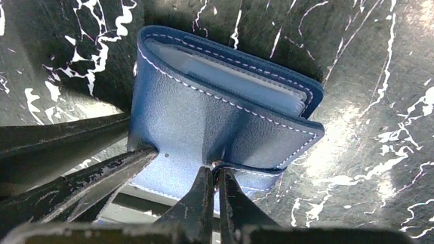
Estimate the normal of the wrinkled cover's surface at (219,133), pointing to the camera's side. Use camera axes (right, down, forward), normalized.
(-0.25, 0.76, -0.60)
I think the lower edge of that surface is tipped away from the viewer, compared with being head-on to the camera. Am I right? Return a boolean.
true
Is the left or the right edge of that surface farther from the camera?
the left edge
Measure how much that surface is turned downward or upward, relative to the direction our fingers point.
downward by 4 deg
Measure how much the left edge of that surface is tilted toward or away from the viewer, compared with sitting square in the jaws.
away from the viewer by 14 deg
